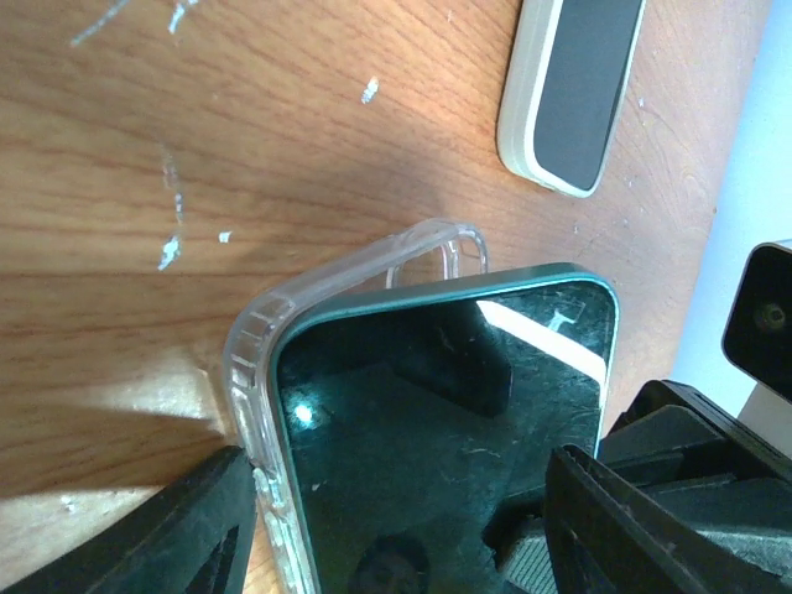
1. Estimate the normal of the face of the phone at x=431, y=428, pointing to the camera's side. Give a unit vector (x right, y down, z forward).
[0.37, 0.34, -0.86]
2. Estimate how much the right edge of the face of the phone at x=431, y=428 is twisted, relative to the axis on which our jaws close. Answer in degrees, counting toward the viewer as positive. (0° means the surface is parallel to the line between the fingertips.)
-22
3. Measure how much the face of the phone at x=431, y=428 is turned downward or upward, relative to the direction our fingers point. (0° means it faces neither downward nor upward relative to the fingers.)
upward by 3 degrees
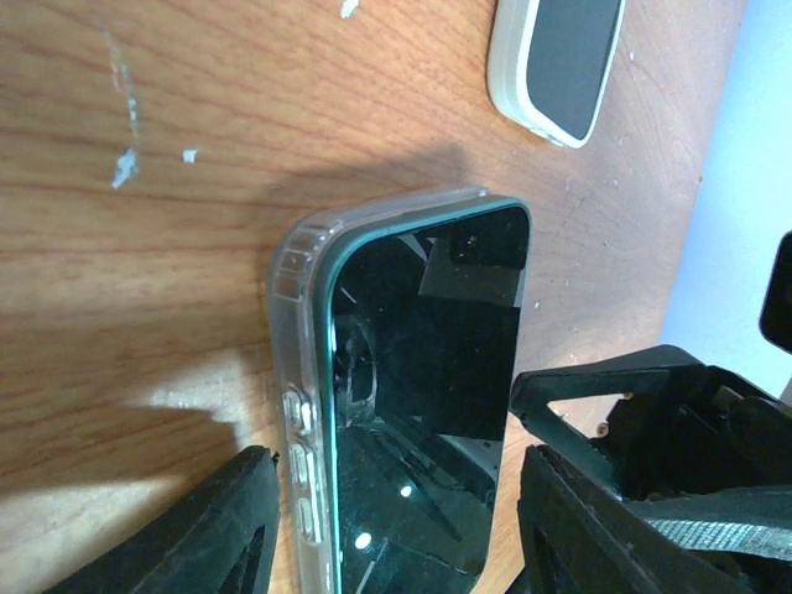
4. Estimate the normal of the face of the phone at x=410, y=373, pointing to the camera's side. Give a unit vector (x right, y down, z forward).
[0.74, 0.24, -0.63]
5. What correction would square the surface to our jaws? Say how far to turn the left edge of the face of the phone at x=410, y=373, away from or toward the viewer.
turn it away from the viewer by 48 degrees
